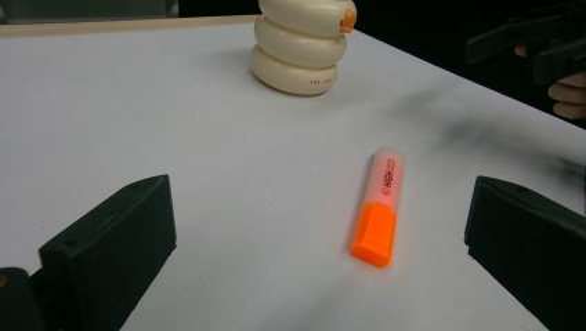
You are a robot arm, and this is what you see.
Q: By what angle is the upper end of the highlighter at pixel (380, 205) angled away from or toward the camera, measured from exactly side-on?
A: Away by 50°
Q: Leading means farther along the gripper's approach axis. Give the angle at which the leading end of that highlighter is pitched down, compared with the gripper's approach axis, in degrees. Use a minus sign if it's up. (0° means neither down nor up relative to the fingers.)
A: -19
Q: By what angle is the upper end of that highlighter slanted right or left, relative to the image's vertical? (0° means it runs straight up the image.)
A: Right by 12°
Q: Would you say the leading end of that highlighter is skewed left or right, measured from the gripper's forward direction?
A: Right
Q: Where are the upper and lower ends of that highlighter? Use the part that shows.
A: (392, 149) and (367, 264)
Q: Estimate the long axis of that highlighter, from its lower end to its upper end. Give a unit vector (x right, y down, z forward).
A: [0.36, -0.56, 0.75]
